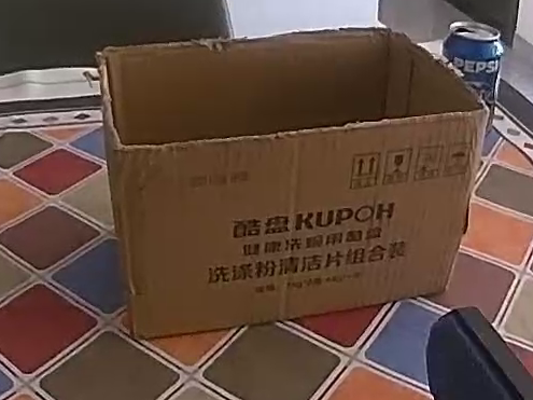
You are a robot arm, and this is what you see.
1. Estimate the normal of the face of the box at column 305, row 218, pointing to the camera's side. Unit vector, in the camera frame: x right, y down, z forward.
x=0.23, y=0.57, z=-0.79
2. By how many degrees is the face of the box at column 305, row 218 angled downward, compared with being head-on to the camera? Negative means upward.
38
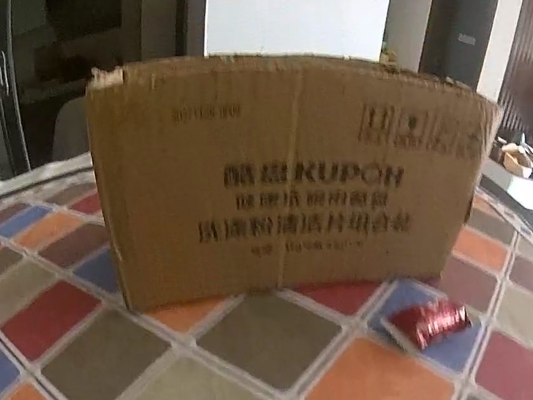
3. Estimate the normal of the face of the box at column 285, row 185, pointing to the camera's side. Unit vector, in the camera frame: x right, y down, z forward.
x=0.19, y=0.43, z=-0.88
